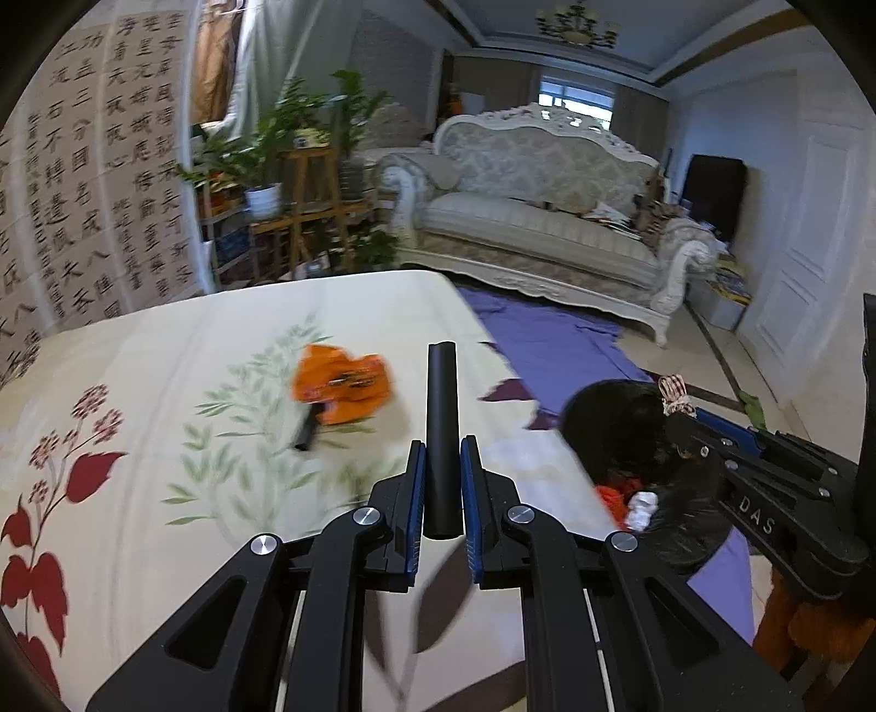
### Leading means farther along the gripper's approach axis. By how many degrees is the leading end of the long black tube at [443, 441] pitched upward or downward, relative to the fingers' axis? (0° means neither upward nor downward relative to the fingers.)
upward by 36°

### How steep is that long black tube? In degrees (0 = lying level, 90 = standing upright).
12°

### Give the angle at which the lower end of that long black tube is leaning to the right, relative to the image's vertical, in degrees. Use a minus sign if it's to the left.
1

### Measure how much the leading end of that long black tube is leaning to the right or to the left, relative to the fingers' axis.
to the left by 1°

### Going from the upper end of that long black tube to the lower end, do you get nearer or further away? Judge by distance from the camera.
nearer

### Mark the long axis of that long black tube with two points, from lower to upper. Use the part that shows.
[444, 539] and [441, 342]

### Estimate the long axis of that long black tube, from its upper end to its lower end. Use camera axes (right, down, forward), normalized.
[0.00, 0.76, -0.65]

